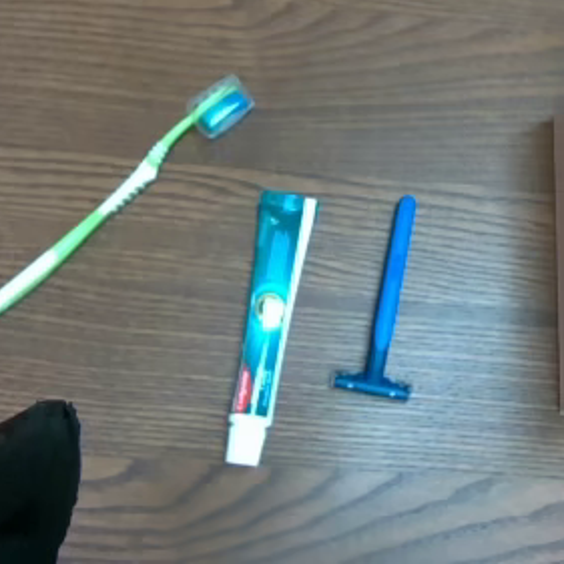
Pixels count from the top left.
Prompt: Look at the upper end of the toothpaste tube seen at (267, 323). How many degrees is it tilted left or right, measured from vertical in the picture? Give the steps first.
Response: Ends: upper (289, 192); lower (243, 464)
Result: right by 10°

